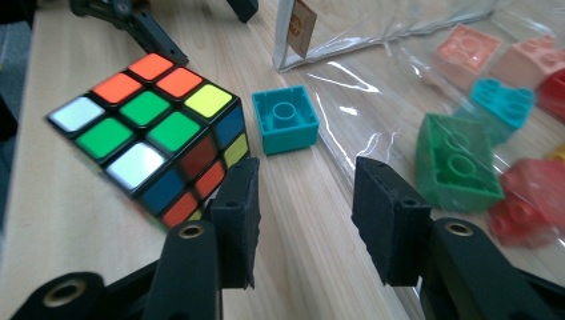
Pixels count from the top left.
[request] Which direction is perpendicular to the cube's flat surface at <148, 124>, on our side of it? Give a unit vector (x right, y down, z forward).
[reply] (0.02, -0.53, -0.85)
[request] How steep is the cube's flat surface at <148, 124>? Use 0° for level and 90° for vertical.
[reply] 2°
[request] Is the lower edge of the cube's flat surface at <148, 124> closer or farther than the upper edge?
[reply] Closer
